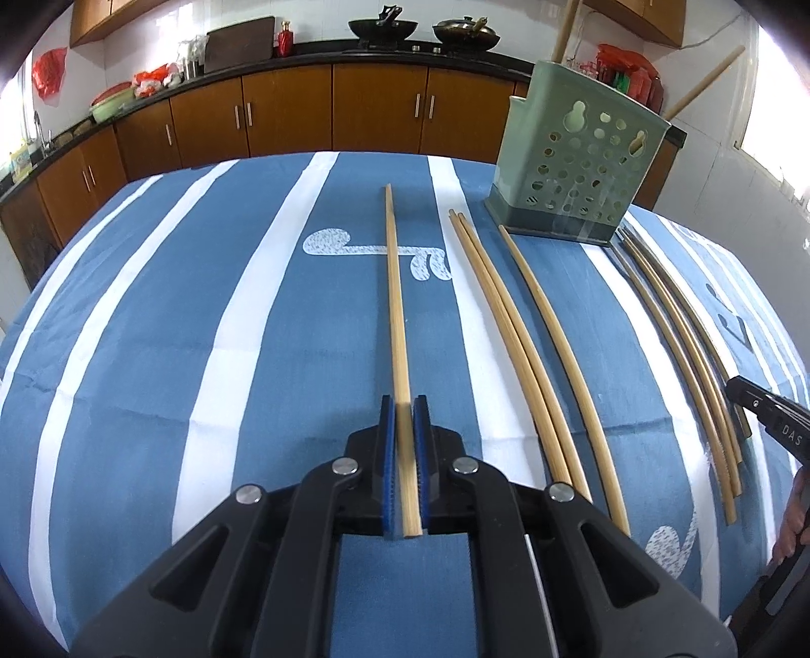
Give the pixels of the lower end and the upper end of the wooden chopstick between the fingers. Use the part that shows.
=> (412, 536) and (388, 184)
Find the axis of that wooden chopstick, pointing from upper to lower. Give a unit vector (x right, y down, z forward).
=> x=0.07, y=0.76, z=-0.64
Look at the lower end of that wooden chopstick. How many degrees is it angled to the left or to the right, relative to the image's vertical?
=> right by 4°
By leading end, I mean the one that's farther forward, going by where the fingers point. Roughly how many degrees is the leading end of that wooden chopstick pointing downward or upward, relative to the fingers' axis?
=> up by 35°
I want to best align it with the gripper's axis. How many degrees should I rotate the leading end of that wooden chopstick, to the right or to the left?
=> turn it right by 4°
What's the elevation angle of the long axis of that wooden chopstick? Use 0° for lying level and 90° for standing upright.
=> 1°
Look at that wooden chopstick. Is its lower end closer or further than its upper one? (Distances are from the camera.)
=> closer
